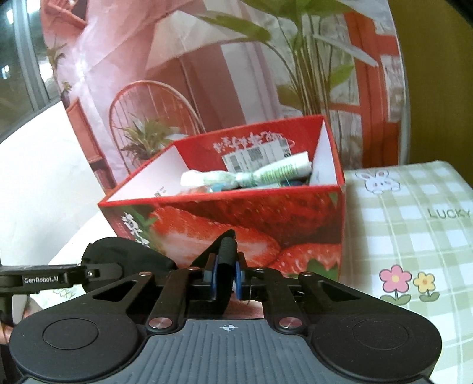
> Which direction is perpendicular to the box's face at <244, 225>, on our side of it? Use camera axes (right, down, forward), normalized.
[-0.30, 0.54, -0.78]
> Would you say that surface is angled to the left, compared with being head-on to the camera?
yes
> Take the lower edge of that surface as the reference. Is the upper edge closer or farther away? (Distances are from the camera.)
closer
